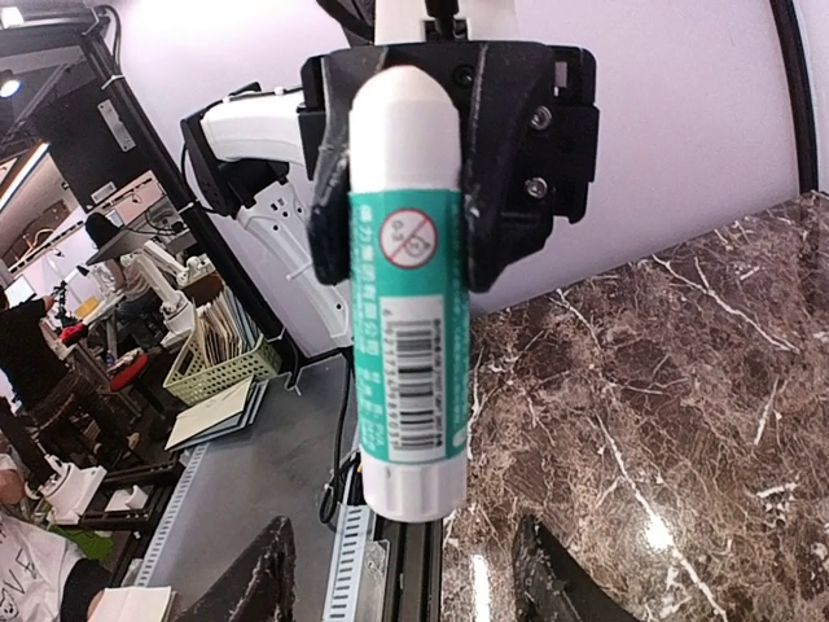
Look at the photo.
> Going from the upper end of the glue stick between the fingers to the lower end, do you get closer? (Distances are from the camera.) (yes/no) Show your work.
Ends: lower [412, 521]; upper [405, 66]
Axis, upper to lower (right, down, forward): x=0.01, y=0.98, z=0.22
Result: No.
